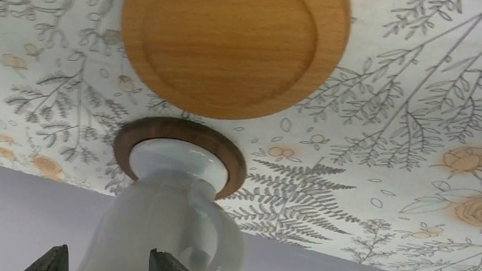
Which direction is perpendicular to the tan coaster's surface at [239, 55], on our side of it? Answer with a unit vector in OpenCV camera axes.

(-0.13, 0.77, -0.62)

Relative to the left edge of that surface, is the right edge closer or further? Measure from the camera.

closer

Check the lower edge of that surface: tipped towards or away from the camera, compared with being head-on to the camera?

away from the camera

